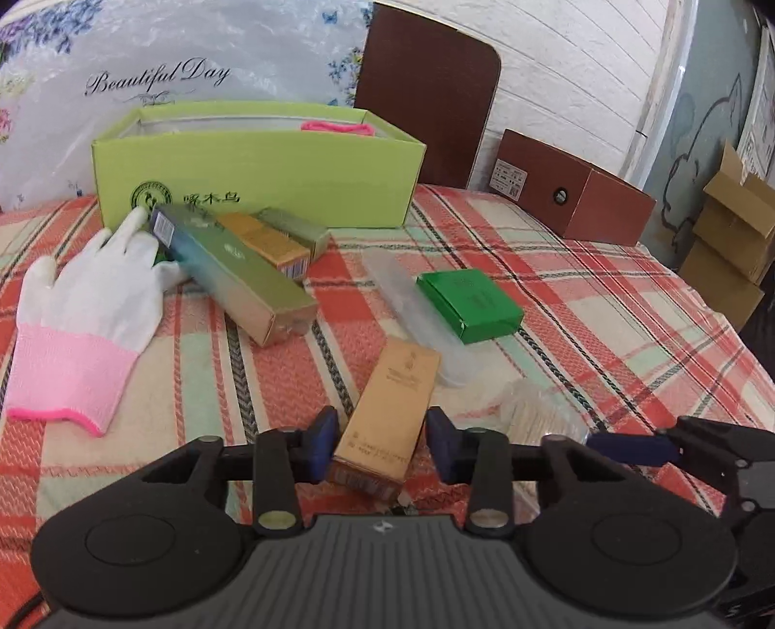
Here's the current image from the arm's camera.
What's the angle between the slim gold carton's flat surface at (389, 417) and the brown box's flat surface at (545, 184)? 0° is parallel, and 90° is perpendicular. 88 degrees.
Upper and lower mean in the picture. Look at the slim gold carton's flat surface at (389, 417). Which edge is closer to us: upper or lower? Lower.
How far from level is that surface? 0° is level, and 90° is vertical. 5 degrees.
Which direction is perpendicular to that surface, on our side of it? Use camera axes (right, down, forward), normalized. x=0.17, y=-0.80, z=-0.58
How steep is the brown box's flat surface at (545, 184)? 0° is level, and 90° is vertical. 90 degrees.
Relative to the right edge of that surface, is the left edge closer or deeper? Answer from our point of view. Deeper.
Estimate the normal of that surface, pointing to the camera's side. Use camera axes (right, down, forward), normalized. x=-0.87, y=0.12, z=-0.47
